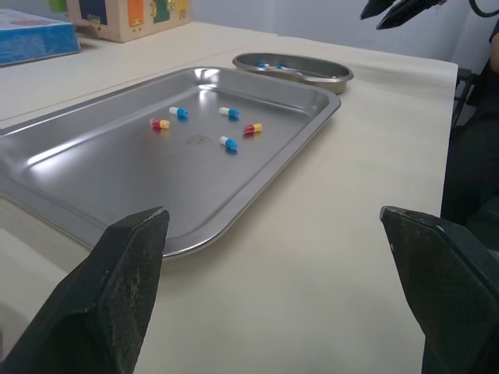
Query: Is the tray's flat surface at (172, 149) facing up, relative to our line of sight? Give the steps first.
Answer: Normal (right, down, forward): [0.06, -0.81, -0.58]
Result: Yes.
